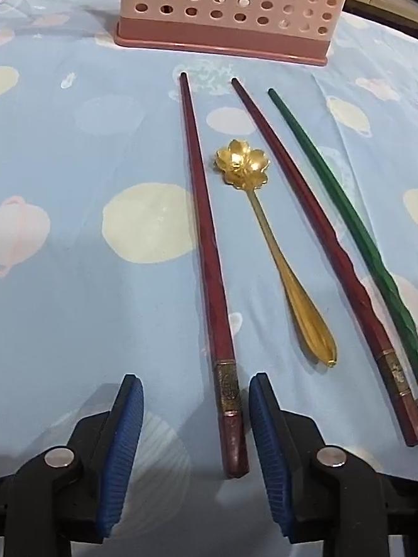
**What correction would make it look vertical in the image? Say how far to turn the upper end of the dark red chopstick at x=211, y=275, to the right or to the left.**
Turn it to the right by 8 degrees

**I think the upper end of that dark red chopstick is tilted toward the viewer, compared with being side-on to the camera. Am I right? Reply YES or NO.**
NO

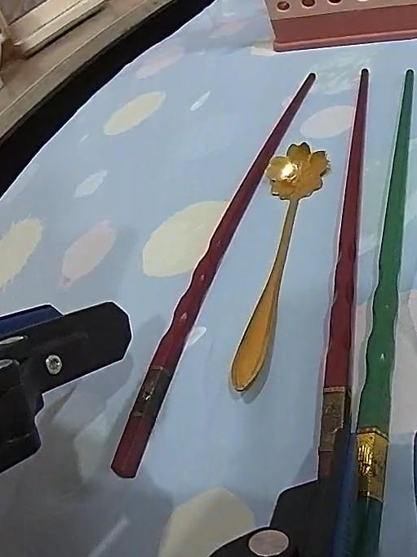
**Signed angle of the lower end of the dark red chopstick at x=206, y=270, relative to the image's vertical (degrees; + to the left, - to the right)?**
26

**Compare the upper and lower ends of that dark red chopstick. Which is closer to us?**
The lower end

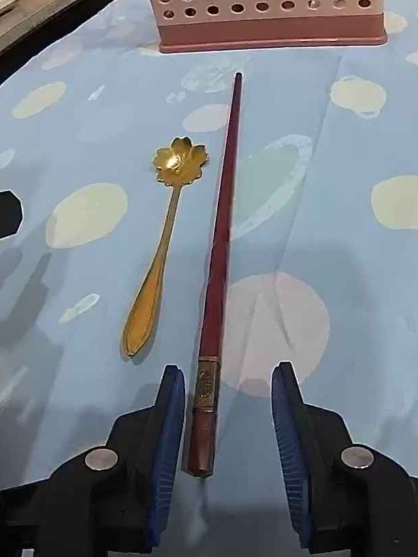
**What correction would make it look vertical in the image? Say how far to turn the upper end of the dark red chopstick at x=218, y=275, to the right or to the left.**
Turn it to the left by 6 degrees

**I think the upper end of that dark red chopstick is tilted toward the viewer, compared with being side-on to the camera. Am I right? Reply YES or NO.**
NO

